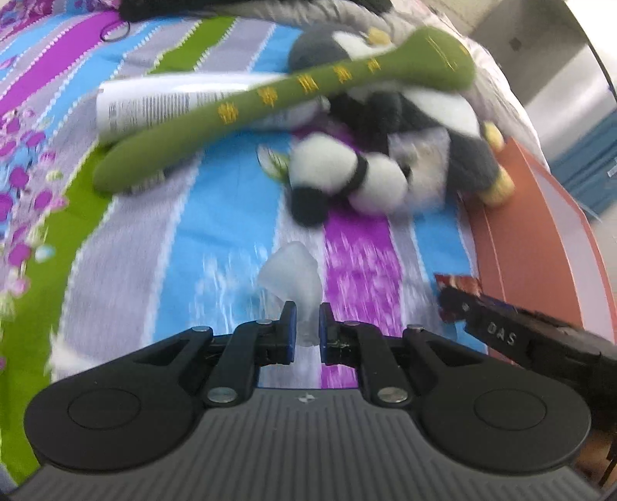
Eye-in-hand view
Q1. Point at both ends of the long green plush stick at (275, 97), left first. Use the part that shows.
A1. (94, 186) and (471, 54)

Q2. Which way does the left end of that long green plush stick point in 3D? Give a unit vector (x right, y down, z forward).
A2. x=-0.85, y=0.47, z=-0.23

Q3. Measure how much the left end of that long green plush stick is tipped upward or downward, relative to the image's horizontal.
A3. Down by 19°

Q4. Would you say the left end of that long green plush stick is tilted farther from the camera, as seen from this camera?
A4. No

